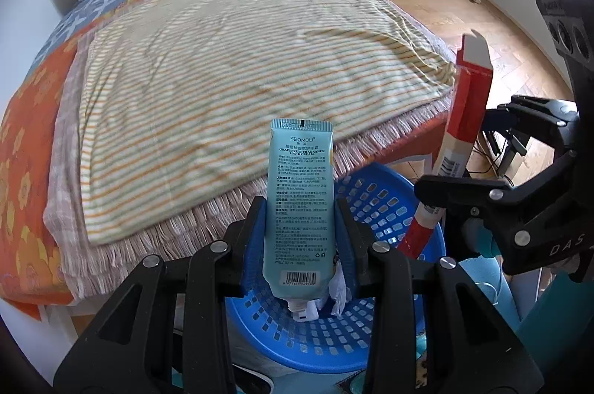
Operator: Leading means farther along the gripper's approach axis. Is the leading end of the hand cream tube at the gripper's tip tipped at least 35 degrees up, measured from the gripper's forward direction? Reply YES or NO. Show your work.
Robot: Ends: upper (x=301, y=119); lower (x=299, y=311)
Axis, lower to upper (right, down, forward): x=0.01, y=-0.98, z=0.20
Fingers: x=-0.01, y=-0.47, z=0.88
Result: YES
